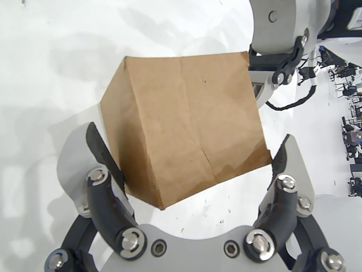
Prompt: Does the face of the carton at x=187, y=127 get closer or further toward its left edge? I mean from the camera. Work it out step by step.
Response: Normal (right, down, forward): [0.33, -0.08, -0.94]
Result: Closer

